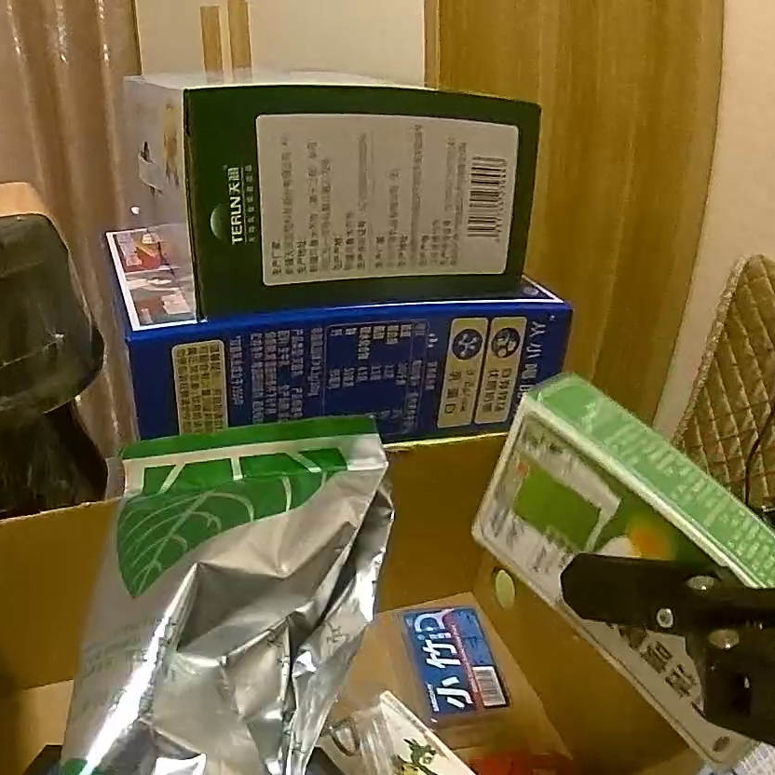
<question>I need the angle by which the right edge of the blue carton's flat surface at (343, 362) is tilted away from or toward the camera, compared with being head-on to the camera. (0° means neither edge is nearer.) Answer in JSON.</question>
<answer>{"direction": "away", "degrees": 23}</answer>
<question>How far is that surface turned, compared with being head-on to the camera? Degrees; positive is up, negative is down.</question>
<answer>-27</answer>
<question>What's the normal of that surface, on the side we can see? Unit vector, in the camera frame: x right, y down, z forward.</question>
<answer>[0.39, 0.46, -0.80]</answer>
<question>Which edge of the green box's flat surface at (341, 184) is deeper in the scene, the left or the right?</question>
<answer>right</answer>
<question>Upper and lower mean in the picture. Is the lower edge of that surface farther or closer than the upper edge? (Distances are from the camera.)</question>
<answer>farther</answer>
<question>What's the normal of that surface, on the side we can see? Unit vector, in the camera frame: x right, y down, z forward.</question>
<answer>[0.41, 0.46, -0.79]</answer>
